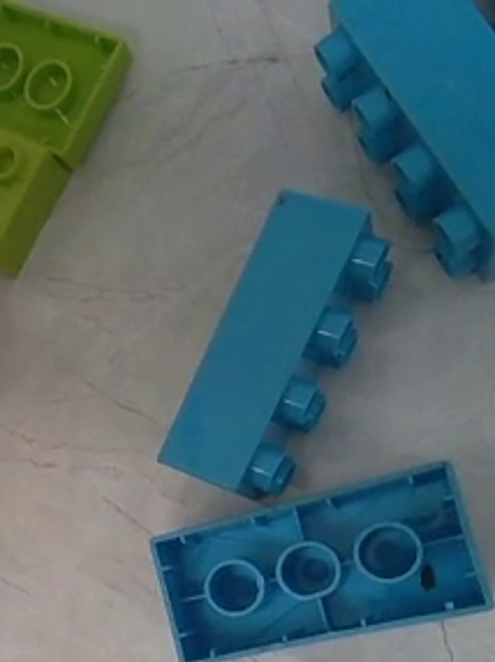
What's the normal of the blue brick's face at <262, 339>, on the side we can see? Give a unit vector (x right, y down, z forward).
[-0.18, -0.24, -0.95]

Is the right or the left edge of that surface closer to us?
right

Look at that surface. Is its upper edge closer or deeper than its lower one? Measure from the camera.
deeper

